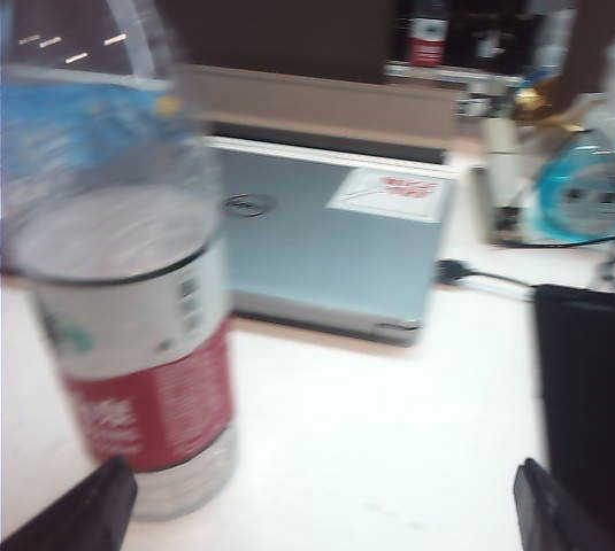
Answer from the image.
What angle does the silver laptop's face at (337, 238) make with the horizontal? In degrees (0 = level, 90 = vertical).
0°.
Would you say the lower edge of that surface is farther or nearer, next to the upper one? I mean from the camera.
Nearer.
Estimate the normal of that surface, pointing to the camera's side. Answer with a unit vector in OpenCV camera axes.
x=-0.02, y=-0.83, z=-0.56
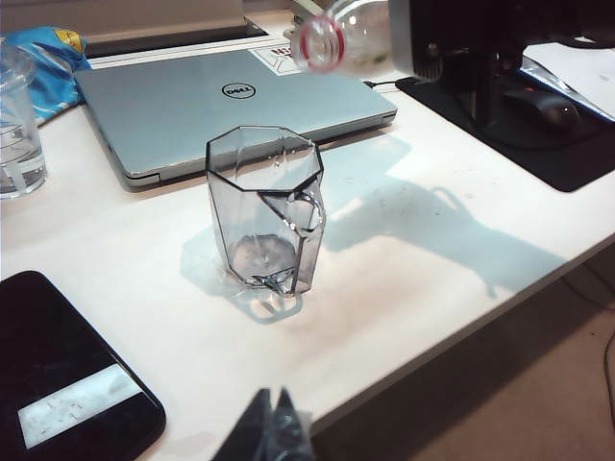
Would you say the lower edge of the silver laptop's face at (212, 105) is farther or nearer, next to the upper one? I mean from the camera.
Nearer.
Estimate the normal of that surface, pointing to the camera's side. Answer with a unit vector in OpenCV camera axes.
x=0.09, y=-0.72, z=-0.69
